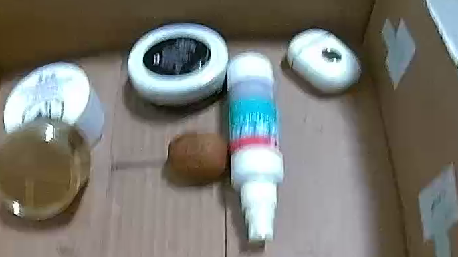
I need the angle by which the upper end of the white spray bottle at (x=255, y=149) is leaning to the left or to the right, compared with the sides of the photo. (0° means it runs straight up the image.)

4° to the left.

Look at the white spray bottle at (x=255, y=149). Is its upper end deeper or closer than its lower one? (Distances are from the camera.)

Deeper.

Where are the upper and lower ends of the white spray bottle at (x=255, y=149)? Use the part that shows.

(x=248, y=52) and (x=260, y=247)

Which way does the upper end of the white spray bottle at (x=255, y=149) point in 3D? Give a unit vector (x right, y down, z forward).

x=-0.03, y=-0.88, z=0.48

